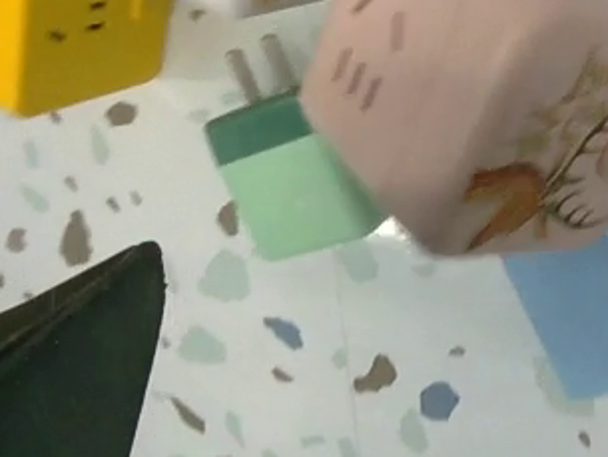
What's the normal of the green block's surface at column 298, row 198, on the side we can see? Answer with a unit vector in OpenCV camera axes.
(-0.45, 0.37, -0.81)

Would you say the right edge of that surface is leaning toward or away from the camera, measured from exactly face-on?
toward

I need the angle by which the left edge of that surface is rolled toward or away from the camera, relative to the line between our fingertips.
away by 21°

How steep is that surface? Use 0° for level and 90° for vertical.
2°

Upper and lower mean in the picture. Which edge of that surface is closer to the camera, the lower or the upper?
upper

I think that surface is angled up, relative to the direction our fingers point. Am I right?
yes

